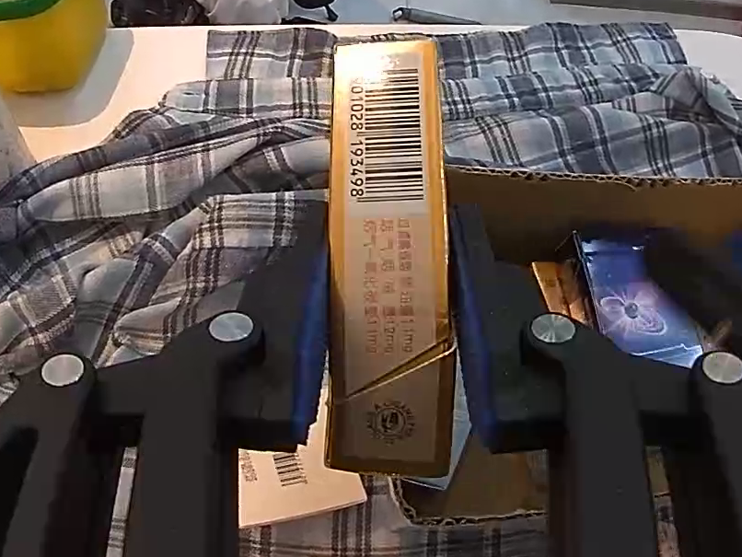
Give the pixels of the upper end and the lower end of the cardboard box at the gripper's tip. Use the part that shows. <389, 40> and <388, 477>
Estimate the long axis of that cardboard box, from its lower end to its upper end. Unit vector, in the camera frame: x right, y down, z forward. [0.01, -1.00, 0.06]
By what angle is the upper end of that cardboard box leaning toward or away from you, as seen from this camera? away by 6°
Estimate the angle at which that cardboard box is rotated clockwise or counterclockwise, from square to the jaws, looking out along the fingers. 0°
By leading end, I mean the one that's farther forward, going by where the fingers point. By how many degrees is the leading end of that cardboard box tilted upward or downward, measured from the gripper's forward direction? up by 50°
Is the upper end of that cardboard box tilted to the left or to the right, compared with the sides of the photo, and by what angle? 0°
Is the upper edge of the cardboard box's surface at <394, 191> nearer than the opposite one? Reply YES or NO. NO
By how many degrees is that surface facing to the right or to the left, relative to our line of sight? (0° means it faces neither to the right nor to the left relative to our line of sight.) left by 4°
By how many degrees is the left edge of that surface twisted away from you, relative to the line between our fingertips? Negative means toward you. 5
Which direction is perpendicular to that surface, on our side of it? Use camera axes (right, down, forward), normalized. [-0.11, -0.10, -0.99]
